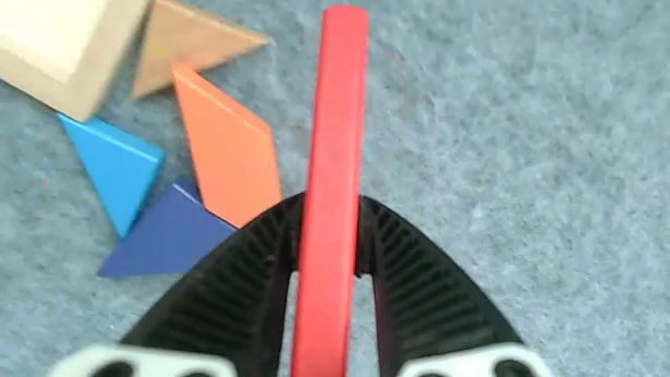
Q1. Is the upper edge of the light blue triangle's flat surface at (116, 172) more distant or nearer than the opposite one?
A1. Nearer

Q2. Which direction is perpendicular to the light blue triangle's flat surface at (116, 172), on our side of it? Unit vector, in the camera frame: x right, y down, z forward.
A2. [-0.01, 0.42, -0.91]

